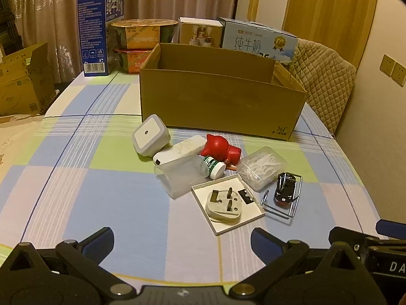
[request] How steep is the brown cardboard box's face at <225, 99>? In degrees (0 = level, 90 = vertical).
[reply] 89°
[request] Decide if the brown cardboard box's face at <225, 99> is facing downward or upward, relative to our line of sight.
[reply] downward
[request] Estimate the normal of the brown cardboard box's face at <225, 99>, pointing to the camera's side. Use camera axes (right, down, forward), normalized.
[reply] x=0.02, y=0.69, z=-0.72
